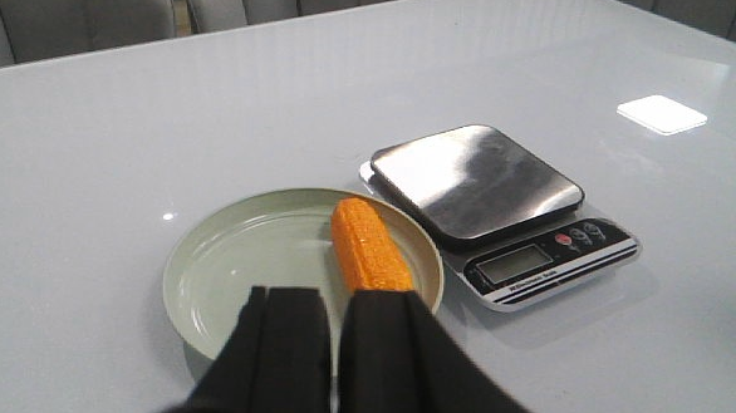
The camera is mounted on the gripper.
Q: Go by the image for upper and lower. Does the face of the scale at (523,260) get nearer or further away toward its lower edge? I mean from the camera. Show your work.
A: Normal (right, down, forward): (0.08, -0.74, -0.67)
Result: Nearer
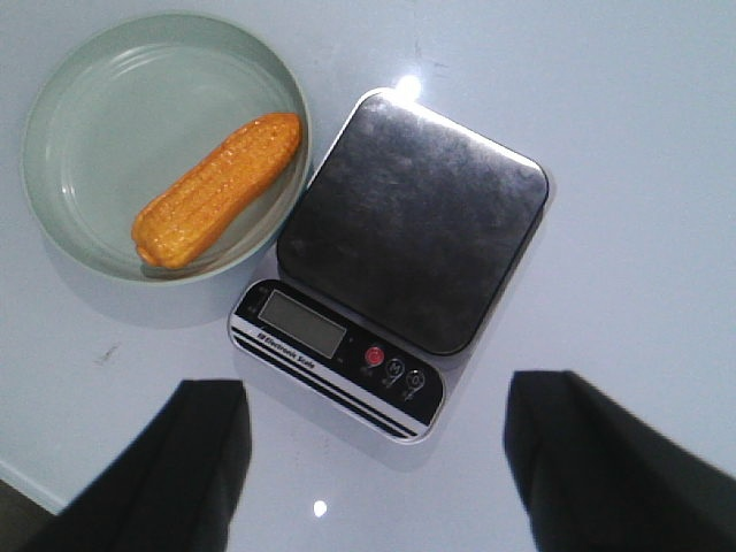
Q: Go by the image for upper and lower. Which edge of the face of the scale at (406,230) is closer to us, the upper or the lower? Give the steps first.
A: Normal (right, down, forward): (-0.03, -0.19, -0.98)
Result: Lower
